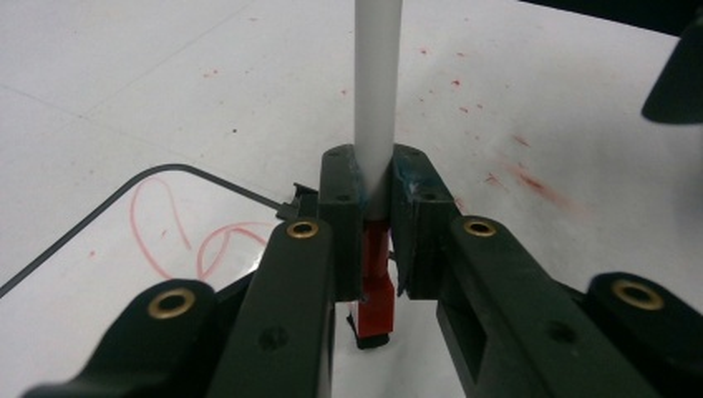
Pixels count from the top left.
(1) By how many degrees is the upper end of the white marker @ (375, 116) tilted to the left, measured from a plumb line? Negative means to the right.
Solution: 10
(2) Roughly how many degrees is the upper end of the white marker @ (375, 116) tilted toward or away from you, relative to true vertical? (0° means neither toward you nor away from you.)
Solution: 28° away from me.
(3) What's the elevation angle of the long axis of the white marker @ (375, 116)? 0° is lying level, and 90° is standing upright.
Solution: 61°.
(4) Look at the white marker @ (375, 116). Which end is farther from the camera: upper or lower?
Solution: The lower end.
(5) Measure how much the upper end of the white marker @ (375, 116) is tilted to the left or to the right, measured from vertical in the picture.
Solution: 0°.
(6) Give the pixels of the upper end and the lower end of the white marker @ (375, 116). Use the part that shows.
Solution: (376, 0) and (375, 219)
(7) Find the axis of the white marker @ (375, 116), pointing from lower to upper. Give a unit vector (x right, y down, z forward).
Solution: (-0.02, -0.92, -0.39)
